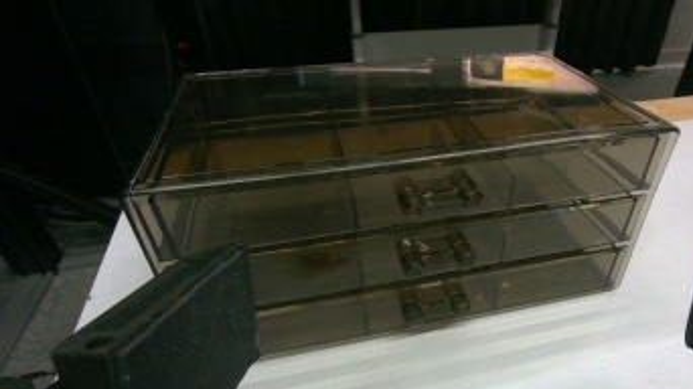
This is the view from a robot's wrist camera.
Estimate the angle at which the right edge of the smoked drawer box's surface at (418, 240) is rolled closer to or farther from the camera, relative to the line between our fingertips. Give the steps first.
Normal (right, down, forward): (0.12, 0.51, -0.85)
Line between the fingertips: (0.98, -0.01, -0.18)
Result: 15° farther.
